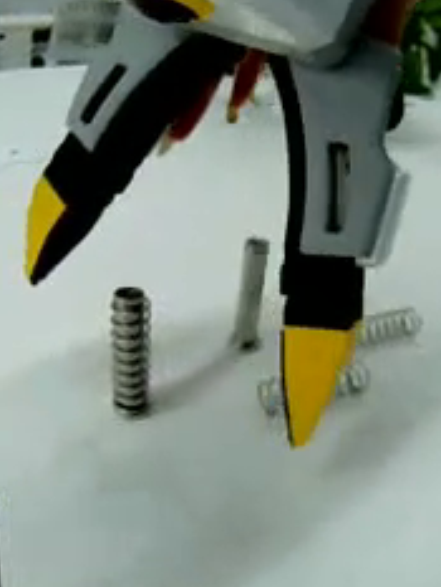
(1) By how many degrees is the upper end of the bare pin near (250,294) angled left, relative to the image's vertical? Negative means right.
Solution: -7
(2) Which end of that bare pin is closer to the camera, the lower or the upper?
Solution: the upper end
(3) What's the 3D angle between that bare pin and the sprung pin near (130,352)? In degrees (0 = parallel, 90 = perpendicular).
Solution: 2 deg
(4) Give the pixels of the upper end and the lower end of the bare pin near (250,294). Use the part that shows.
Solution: (257,237) and (244,351)
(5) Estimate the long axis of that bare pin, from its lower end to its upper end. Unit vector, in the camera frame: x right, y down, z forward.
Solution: x=0.07, y=-0.85, z=-0.53
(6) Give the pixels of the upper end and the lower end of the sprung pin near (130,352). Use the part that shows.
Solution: (131,288) and (131,416)
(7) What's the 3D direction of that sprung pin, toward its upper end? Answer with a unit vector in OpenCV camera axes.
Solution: x=0.10, y=-0.86, z=-0.50
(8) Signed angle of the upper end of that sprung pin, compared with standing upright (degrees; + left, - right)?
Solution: -1
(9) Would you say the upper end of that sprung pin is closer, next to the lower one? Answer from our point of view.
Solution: yep
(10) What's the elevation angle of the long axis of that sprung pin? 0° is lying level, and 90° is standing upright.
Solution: 88 deg
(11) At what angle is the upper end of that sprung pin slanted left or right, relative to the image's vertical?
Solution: 0 deg
